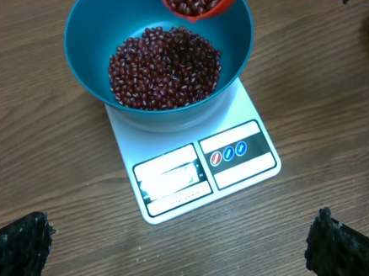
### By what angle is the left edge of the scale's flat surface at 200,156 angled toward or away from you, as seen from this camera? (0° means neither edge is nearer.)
5 degrees toward

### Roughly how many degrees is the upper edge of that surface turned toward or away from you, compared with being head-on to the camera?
9 degrees away

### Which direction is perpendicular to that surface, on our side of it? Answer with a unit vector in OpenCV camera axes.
(0.02, -0.23, -0.97)

